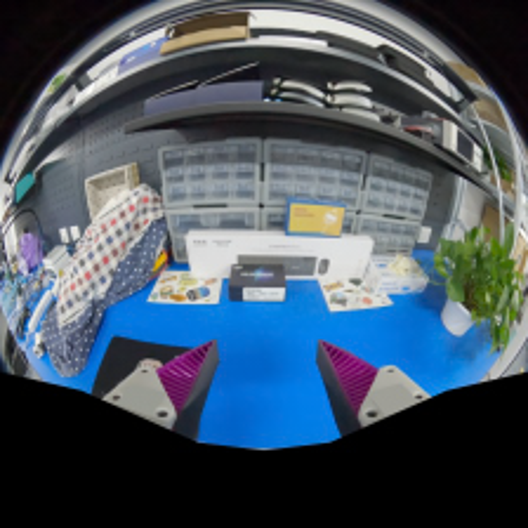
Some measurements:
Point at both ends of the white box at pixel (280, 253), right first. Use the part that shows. (372, 260) and (186, 248)
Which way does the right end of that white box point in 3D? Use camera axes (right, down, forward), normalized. [1.00, 0.06, 0.04]
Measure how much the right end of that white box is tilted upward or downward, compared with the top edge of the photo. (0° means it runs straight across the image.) 4 deg downward
